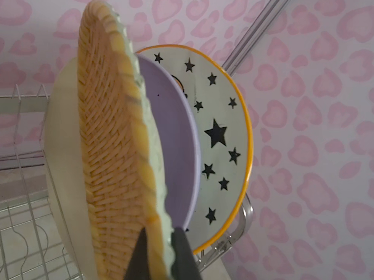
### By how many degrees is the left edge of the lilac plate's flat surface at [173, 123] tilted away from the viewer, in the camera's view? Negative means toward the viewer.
26

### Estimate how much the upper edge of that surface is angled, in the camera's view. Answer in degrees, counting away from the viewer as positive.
6

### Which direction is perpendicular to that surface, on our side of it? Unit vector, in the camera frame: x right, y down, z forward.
[-0.39, -0.04, -0.92]

